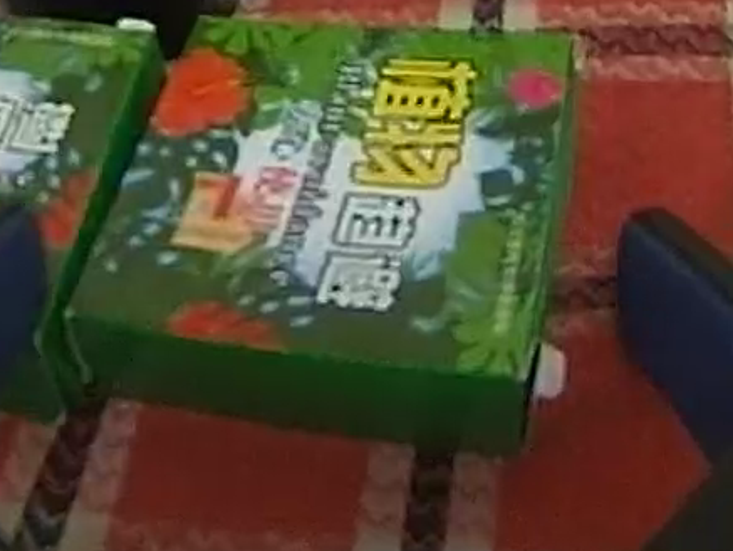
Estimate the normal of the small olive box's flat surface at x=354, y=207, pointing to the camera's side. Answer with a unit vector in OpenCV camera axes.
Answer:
[-0.12, -0.59, -0.80]
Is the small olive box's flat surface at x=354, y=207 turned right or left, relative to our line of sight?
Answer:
left
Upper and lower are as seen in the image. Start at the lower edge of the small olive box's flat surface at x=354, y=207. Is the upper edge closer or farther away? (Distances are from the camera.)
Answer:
farther away
